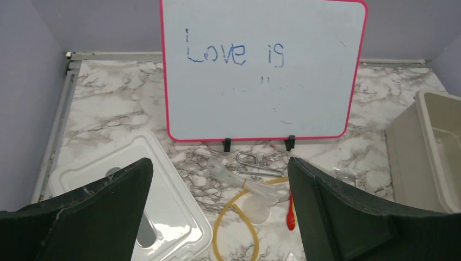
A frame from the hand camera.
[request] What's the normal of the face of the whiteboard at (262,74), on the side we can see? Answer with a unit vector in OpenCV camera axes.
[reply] [0.13, 0.31, -0.94]
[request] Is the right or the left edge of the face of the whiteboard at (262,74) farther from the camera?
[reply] Right
